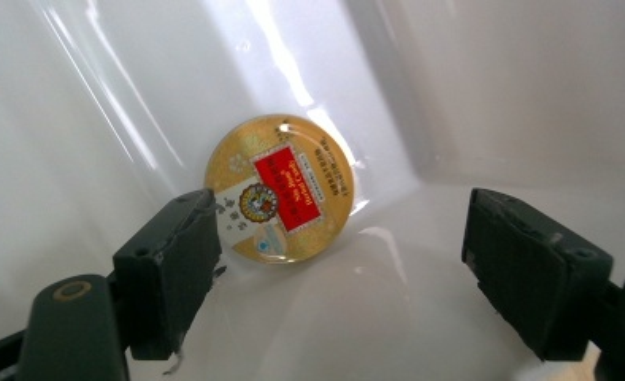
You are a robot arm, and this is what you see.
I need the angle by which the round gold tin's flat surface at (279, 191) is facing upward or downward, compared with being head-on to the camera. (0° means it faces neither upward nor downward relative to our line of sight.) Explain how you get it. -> Normal (right, down, forward): (0.15, 0.13, -0.98)
Result: down by 7 deg
